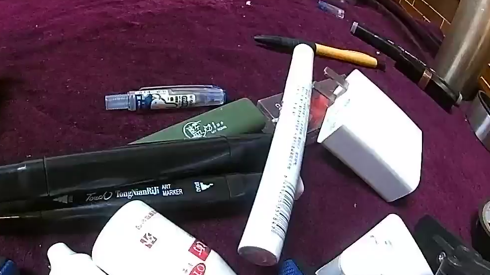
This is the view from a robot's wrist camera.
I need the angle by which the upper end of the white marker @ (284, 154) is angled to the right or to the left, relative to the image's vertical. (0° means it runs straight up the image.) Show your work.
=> Ends: upper (303, 43); lower (254, 263)
Result: Right by 13°.
